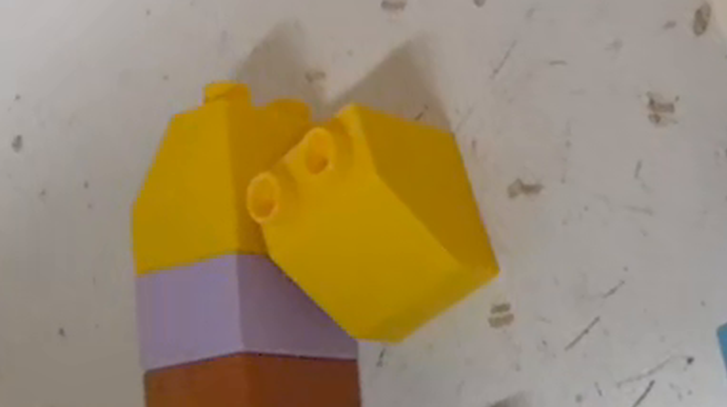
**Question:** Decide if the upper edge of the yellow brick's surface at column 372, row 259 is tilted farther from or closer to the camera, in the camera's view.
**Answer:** closer

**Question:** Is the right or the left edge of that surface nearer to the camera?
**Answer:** right

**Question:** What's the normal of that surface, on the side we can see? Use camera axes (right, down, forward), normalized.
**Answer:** x=-0.27, y=0.56, z=-0.78

